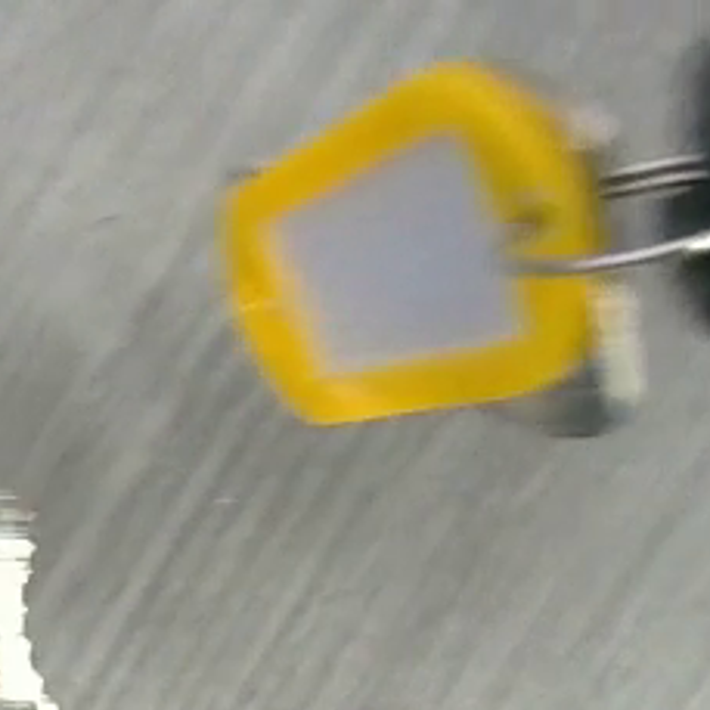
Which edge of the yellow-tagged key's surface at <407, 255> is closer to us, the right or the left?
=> The right edge.
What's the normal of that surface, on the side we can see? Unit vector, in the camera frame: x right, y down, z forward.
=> (-0.80, 0.32, -0.50)
